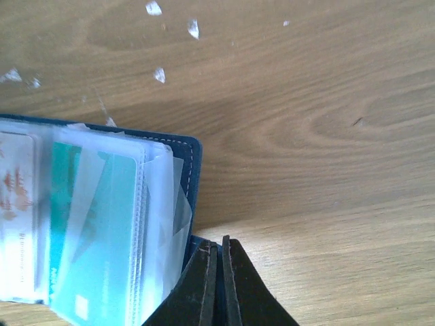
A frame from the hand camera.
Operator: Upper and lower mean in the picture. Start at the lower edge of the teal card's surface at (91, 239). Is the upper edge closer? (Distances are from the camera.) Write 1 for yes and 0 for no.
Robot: 1
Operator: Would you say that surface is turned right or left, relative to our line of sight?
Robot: Left
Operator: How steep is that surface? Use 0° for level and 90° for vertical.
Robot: 20°
